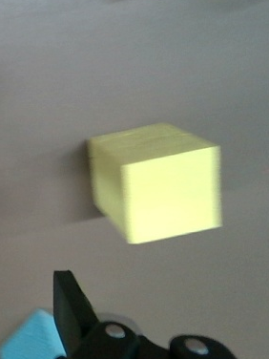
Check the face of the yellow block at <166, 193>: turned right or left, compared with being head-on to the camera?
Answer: right
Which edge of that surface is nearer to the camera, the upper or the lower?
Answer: the upper edge
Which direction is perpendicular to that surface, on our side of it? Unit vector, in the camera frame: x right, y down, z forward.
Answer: x=0.41, y=0.35, z=-0.84
